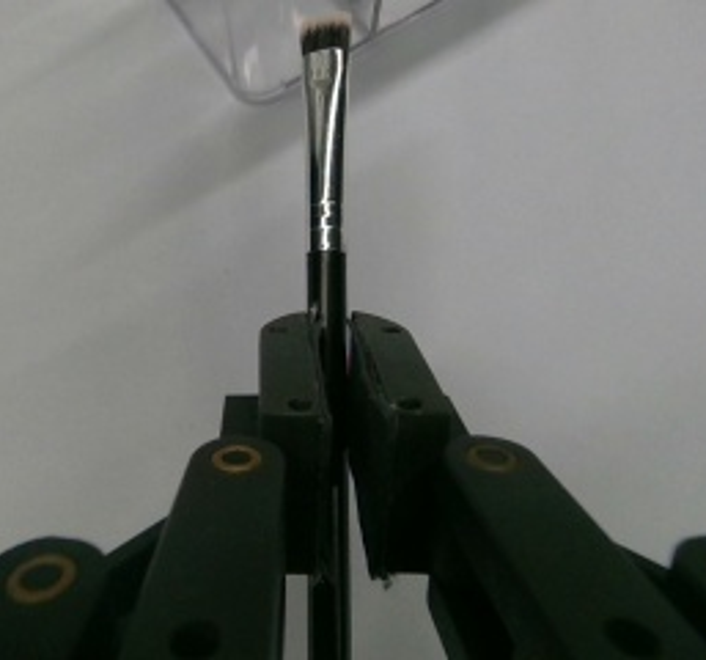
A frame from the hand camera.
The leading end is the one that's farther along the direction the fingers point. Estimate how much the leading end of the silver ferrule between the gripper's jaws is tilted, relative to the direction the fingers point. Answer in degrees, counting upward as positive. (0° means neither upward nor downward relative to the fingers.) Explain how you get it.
Ends: upper (326, 48); lower (325, 249)
Axis, lower to upper (right, down, forward): x=-0.01, y=-0.98, z=0.21
Fingers: x=-0.13, y=-0.30, z=0.94
Result: 60
